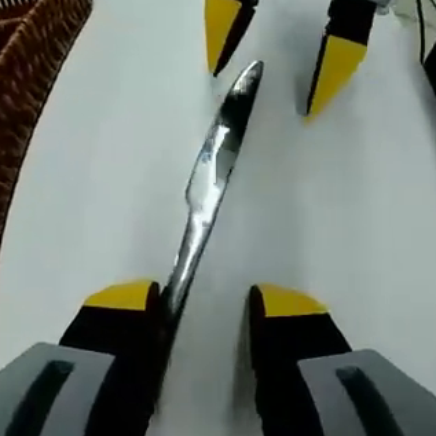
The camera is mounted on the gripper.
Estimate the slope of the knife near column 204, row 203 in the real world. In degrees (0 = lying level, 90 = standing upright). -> 3 degrees
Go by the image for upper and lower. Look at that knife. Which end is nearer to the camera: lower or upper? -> lower
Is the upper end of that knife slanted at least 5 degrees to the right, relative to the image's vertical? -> yes
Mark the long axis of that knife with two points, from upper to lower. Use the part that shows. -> column 248, row 57 and column 158, row 346
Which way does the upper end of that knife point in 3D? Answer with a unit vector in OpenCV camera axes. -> [0.27, -0.94, 0.21]
